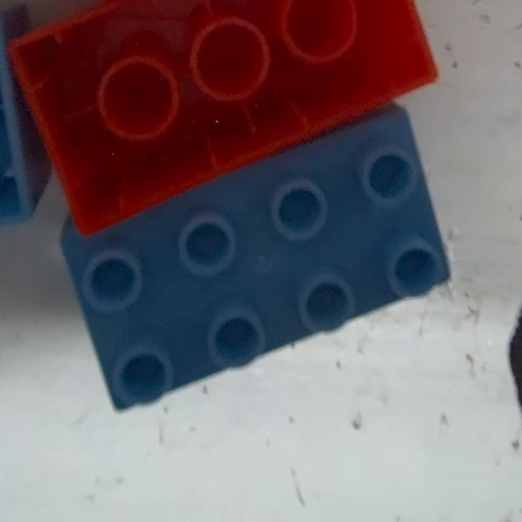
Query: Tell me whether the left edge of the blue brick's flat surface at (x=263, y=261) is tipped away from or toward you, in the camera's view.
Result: toward me
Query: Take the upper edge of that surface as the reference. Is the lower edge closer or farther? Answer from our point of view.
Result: farther
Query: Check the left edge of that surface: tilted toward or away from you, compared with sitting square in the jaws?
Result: toward me
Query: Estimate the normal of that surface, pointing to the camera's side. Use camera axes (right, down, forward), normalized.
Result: x=0.21, y=0.41, z=-0.89
